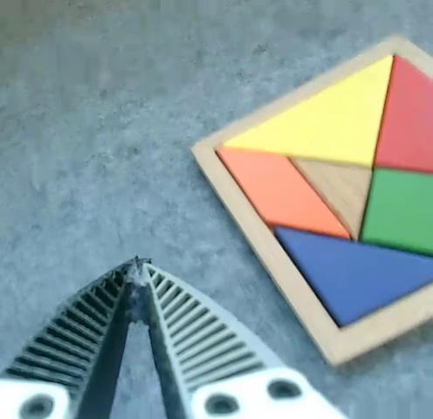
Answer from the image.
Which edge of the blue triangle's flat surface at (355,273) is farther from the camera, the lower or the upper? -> The upper edge.
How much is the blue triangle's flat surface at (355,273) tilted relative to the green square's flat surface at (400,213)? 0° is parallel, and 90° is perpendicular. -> 2 degrees.
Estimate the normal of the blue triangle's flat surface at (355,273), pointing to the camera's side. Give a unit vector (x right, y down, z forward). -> x=-0.17, y=-0.46, z=-0.87
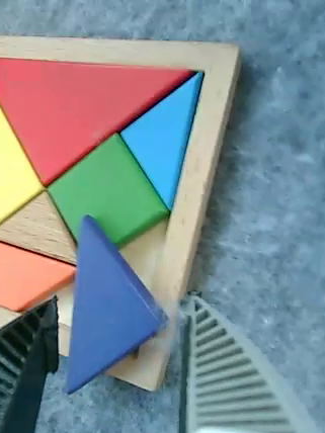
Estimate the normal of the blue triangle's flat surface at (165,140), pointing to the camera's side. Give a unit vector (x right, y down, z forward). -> x=-0.27, y=-0.08, z=-0.96
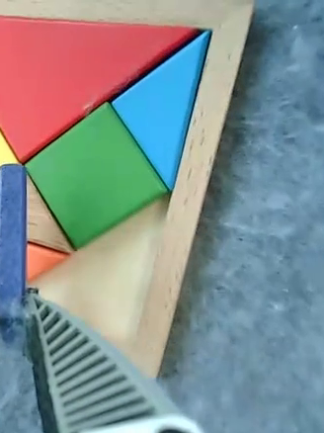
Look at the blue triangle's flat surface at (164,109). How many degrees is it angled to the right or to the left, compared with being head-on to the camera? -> To the left by 6 degrees.
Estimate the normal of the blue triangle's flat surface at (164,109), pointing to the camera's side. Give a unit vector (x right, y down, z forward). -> x=-0.10, y=0.02, z=-0.99
